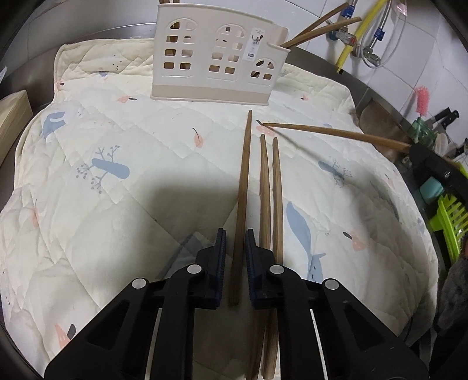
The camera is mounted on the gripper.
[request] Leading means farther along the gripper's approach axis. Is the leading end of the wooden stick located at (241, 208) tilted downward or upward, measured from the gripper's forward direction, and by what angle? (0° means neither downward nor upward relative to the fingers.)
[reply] 37 degrees upward
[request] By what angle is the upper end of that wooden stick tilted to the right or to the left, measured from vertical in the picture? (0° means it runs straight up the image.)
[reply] 5 degrees to the right
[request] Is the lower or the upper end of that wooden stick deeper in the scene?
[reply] the upper end
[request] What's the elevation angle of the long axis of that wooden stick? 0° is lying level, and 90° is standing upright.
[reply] 1 degree
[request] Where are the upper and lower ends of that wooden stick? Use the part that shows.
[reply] (249, 109) and (232, 306)
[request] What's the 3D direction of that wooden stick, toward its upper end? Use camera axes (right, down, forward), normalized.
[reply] (0.09, -0.79, 0.60)
